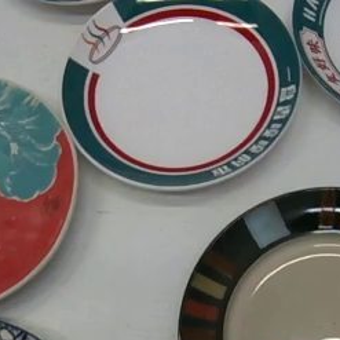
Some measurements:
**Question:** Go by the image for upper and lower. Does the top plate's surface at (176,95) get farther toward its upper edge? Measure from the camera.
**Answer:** yes

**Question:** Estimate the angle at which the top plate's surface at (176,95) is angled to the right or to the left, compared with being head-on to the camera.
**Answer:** 8° left

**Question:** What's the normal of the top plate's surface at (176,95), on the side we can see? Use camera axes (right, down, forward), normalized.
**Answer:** [-0.13, -0.48, -0.87]

